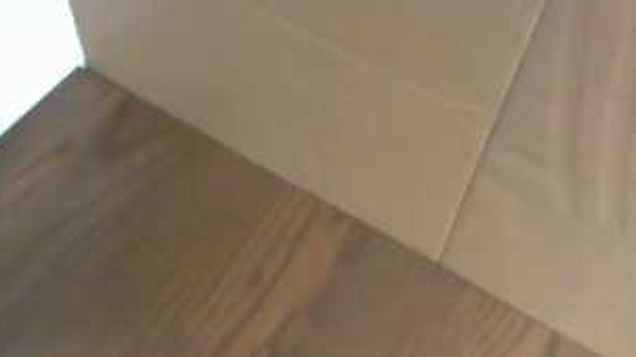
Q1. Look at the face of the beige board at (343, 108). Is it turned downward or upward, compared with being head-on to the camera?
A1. Downward.

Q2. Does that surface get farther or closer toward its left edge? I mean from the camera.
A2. Farther.

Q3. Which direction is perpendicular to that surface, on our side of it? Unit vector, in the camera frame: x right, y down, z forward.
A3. x=-0.55, y=0.63, z=-0.55

